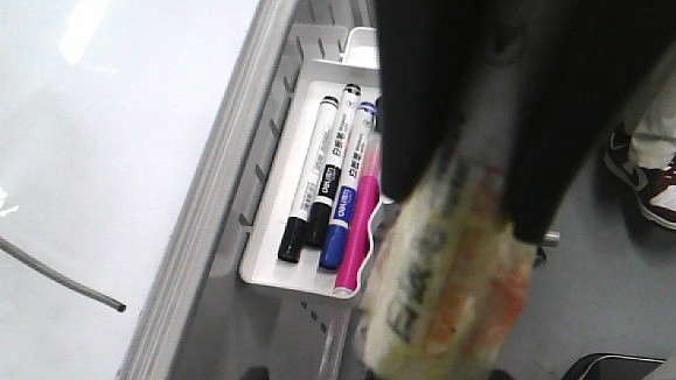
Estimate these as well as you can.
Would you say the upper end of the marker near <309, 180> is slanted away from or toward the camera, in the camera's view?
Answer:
away
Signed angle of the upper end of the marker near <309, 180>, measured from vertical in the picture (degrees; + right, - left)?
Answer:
15
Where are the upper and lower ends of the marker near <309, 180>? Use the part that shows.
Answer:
<331, 96> and <286, 261>
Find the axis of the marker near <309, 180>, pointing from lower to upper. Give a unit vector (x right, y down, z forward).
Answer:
[0.22, -0.86, 0.47]
